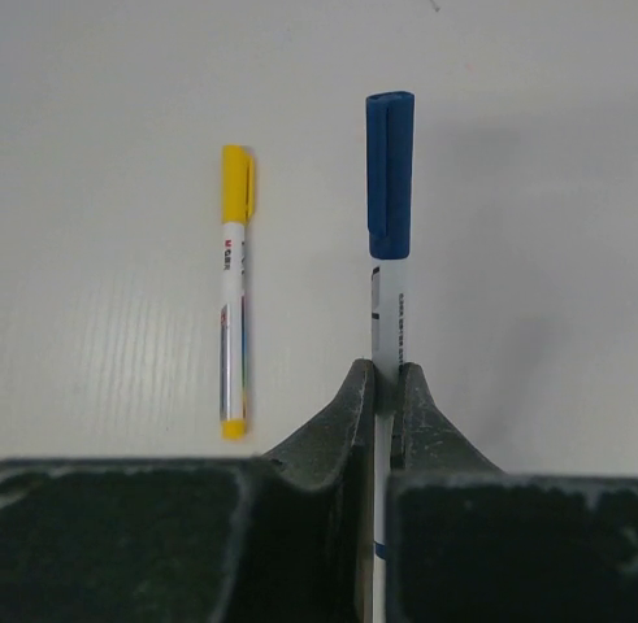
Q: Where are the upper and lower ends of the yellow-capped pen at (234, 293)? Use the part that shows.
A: (237, 145) and (232, 439)
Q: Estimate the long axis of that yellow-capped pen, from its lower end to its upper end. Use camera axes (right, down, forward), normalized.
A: [-0.03, -0.96, 0.28]
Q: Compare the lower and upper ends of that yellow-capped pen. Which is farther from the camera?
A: The upper end.
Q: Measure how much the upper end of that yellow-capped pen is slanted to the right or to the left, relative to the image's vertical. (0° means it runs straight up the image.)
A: To the right by 1°.
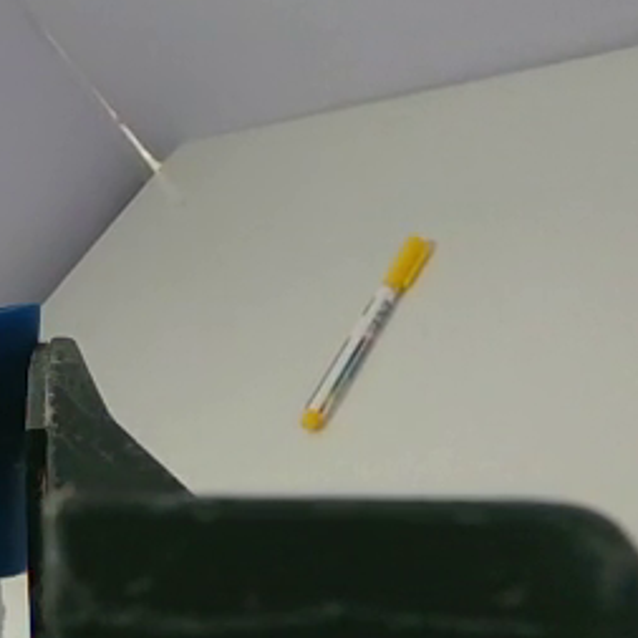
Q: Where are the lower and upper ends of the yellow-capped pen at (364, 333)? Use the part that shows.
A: (306, 428) and (424, 237)
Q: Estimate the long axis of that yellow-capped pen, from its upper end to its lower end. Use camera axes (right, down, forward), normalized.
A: [-0.46, 0.72, -0.52]
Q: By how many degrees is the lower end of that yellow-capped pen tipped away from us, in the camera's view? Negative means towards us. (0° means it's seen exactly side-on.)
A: -32
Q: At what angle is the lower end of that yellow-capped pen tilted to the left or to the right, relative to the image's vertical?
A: To the left by 32°.
